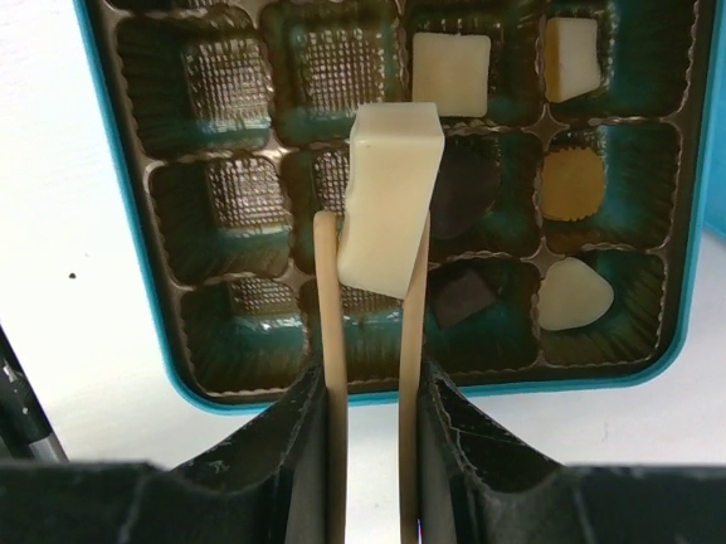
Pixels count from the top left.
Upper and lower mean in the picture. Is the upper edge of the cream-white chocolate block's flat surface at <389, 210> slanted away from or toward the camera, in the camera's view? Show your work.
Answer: Normal (right, down, forward): [-0.04, 0.57, -0.82]
Result: toward
